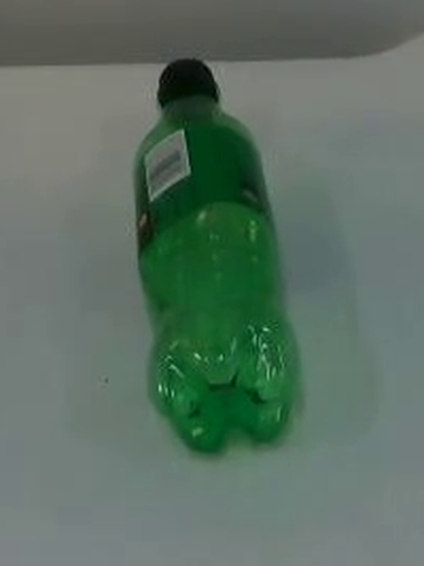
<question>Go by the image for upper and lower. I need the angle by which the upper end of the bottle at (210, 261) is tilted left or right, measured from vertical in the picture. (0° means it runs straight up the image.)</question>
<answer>6° left</answer>
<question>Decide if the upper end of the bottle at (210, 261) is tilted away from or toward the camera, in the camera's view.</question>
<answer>away</answer>
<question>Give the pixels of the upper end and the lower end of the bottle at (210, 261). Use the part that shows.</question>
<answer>(188, 59) and (231, 448)</answer>
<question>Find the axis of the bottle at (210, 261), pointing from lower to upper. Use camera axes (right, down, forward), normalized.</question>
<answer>[-0.08, -0.72, 0.69]</answer>
